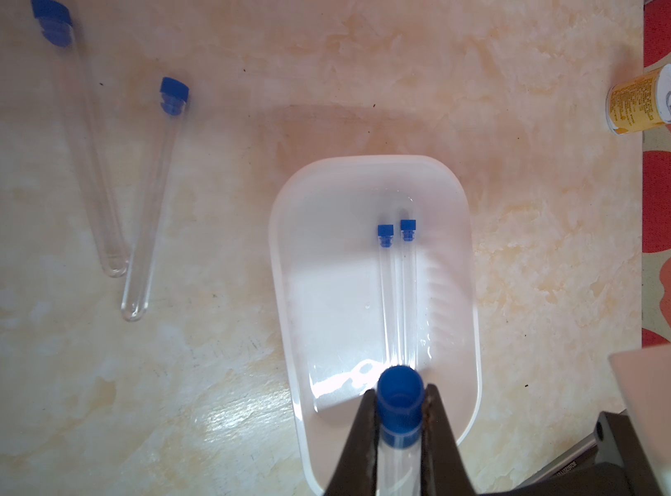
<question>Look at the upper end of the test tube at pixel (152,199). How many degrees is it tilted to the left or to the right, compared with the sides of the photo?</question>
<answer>Right by 11°.</answer>
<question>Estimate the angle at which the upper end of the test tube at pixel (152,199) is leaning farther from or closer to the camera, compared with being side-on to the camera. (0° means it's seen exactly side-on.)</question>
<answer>0°.</answer>
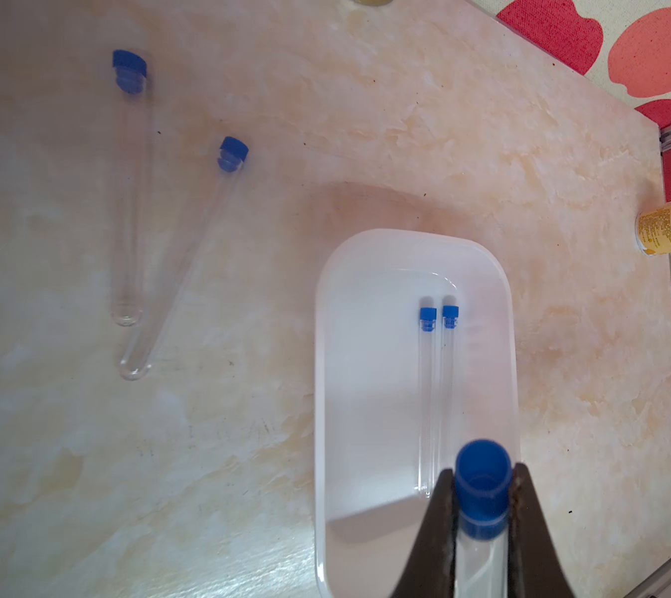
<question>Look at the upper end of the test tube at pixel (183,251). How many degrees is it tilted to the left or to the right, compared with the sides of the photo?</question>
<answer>Right by 26°.</answer>
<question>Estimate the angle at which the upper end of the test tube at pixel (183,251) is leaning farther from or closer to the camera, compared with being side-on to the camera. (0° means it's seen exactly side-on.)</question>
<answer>Farther by 9°.</answer>
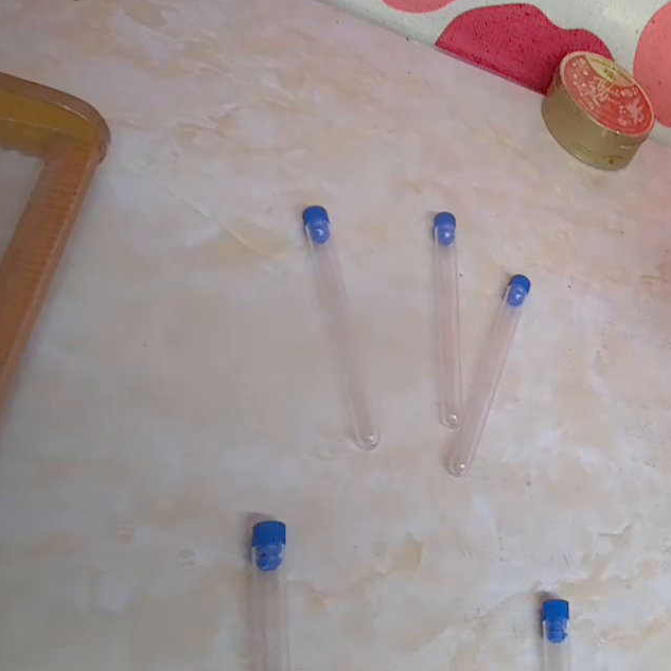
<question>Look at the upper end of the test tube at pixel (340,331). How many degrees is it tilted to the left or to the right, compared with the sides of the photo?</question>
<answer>Left by 13°.</answer>
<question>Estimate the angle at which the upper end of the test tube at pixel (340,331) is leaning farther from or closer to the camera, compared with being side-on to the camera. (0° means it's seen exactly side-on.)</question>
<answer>Farther by 34°.</answer>
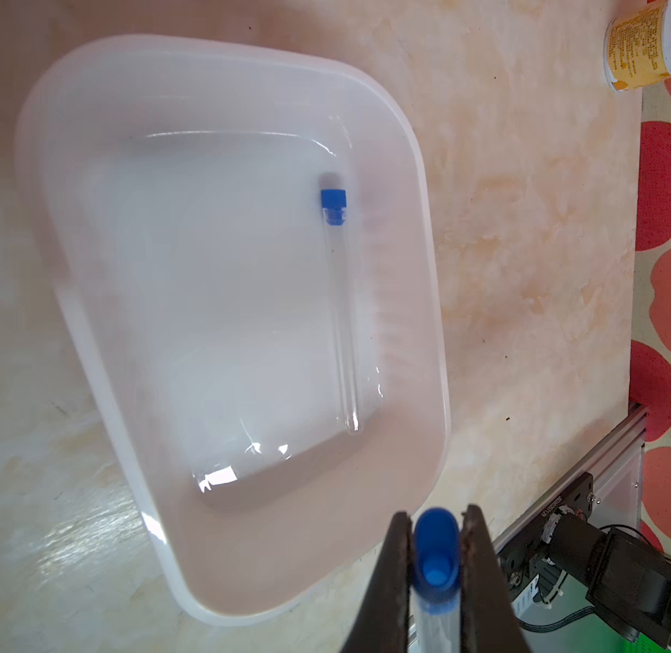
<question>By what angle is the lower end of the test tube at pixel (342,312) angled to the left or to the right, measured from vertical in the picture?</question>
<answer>Right by 5°.</answer>
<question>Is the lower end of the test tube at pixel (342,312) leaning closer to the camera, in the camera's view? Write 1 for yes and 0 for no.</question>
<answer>0</answer>
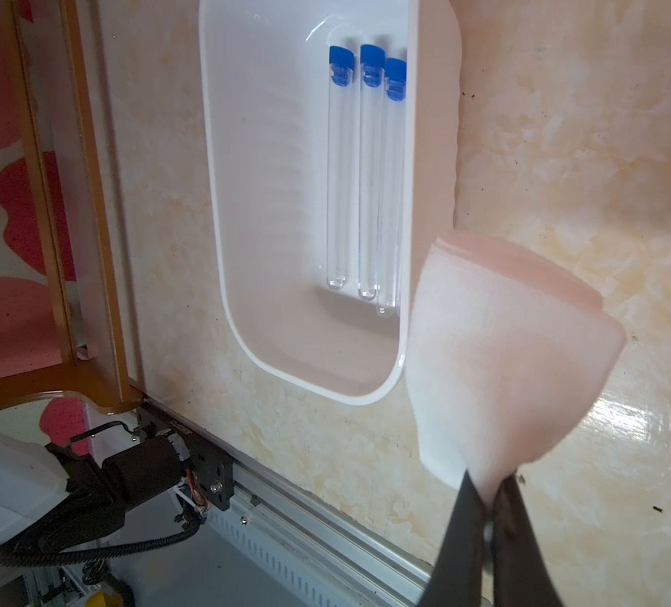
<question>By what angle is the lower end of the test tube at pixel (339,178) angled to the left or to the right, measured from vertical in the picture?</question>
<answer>Left by 1°.</answer>
